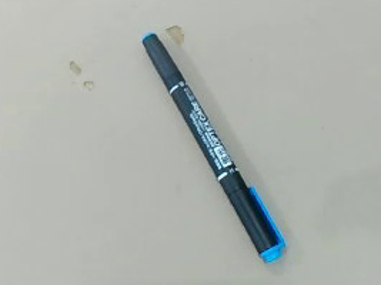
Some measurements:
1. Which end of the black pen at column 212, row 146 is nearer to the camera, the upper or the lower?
lower
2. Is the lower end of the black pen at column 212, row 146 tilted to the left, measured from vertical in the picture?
no
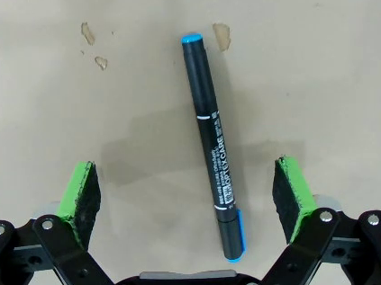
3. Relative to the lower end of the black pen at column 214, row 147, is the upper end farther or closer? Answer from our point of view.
closer
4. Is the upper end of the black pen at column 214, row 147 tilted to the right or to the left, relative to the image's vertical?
left
